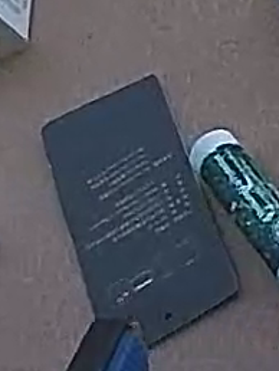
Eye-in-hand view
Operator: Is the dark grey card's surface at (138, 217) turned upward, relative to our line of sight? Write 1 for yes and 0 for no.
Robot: 1
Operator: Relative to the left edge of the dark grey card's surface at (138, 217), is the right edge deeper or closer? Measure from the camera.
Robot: Closer
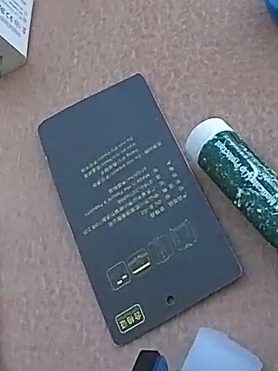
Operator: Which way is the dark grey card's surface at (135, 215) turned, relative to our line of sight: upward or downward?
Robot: Up
